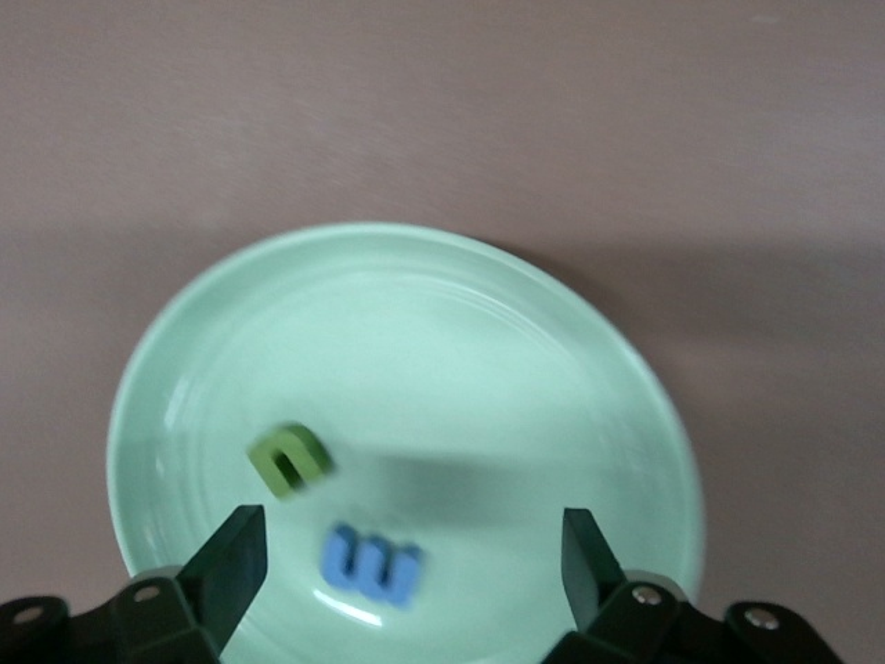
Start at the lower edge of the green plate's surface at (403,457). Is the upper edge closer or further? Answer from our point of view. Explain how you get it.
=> Normal (right, down, forward): (-0.15, 0.21, -0.96)
Result: closer
